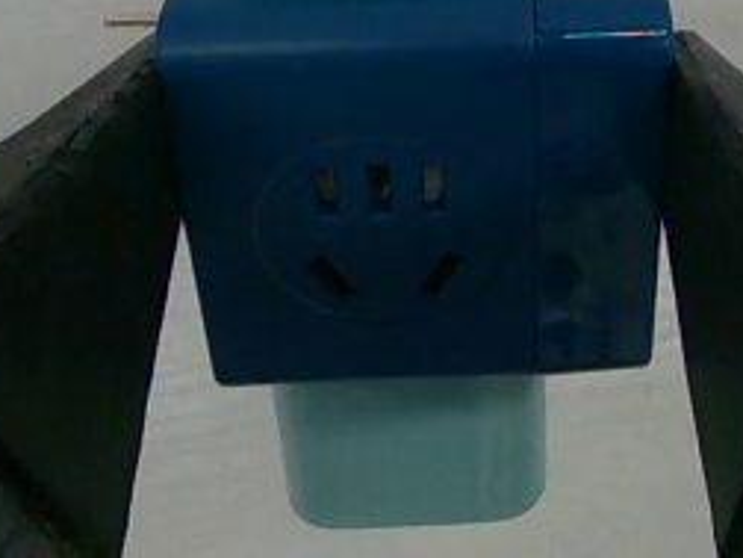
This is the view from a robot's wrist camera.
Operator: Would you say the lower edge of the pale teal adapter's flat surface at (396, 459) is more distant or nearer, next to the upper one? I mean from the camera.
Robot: more distant
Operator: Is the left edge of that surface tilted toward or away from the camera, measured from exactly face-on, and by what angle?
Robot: 3° toward the camera
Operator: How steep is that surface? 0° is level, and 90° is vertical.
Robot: 27°
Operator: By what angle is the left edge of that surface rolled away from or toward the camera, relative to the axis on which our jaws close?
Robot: 5° toward the camera
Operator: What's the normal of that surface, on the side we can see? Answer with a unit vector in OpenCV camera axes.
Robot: x=0.01, y=0.66, z=-0.75
